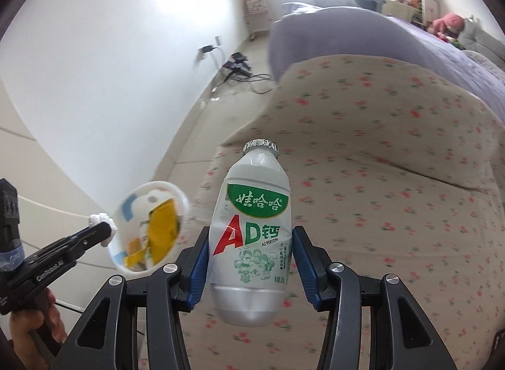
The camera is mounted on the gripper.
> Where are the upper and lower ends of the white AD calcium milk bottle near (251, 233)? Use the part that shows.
(258, 139) and (244, 326)
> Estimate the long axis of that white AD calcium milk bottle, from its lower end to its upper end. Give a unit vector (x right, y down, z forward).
[0.07, -0.92, 0.38]
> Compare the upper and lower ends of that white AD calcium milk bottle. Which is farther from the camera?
Upper
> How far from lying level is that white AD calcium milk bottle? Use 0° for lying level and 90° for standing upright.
12°
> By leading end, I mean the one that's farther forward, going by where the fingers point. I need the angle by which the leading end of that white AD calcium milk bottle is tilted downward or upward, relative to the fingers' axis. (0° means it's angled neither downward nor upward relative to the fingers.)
Up by 52°
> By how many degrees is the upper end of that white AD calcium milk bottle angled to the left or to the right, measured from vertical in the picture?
Right by 4°
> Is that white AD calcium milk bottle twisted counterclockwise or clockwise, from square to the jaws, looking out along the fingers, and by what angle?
CW by 5°
